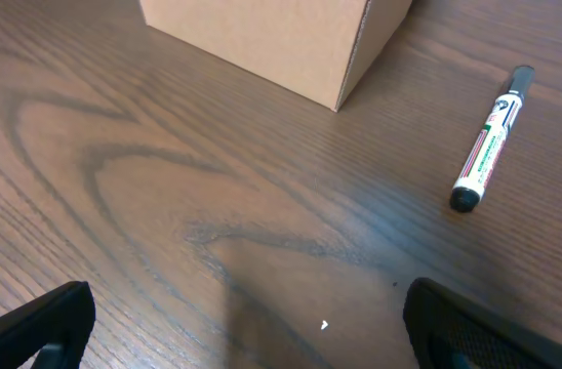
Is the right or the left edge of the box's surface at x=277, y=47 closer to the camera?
right
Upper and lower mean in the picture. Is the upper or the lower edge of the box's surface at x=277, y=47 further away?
lower
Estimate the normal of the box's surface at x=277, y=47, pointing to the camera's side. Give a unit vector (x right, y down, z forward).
x=-0.53, y=0.75, z=-0.40
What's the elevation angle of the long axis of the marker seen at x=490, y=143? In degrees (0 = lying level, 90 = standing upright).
2°
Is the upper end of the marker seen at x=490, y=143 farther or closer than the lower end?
farther
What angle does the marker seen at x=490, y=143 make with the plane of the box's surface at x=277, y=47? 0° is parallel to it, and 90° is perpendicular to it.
85°
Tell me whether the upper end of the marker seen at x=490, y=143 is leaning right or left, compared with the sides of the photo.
right
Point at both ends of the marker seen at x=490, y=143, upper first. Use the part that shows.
x=527, y=66 and x=457, y=211
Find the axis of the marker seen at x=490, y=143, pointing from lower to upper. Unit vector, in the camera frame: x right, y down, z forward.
x=0.56, y=-0.68, z=0.46
